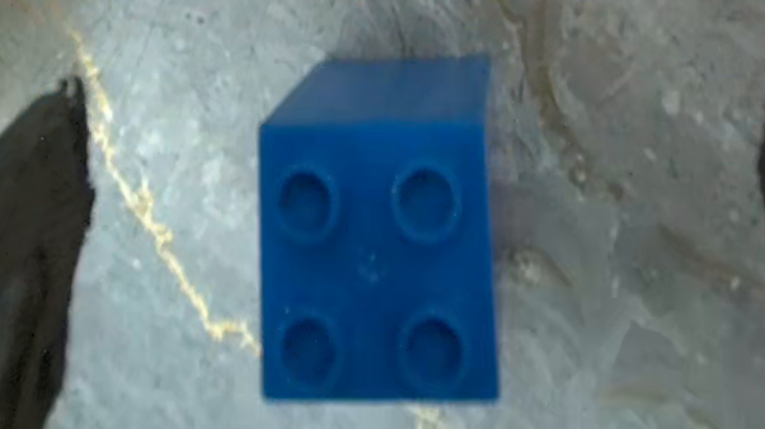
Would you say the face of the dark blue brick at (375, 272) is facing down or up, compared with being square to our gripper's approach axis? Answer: Up.
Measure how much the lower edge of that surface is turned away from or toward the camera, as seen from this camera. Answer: Away by 20 degrees.
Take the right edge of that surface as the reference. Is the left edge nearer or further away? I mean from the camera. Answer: Further away.
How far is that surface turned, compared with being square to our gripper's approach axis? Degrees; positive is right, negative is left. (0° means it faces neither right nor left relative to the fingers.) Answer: -7
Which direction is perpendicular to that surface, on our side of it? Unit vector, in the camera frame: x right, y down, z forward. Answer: (-0.15, 0.30, -0.94)
